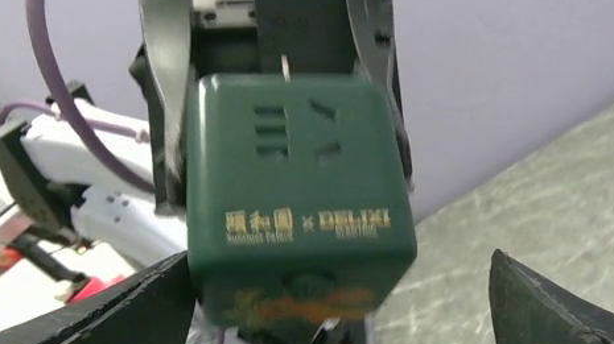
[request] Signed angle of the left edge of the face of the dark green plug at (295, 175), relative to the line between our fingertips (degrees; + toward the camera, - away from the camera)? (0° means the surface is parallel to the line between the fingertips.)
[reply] 11
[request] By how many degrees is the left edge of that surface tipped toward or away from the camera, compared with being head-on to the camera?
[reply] 5° toward the camera
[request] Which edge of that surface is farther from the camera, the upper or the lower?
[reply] The upper edge
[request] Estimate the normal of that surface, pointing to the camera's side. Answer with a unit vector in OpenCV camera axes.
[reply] (0.10, -0.49, -0.86)
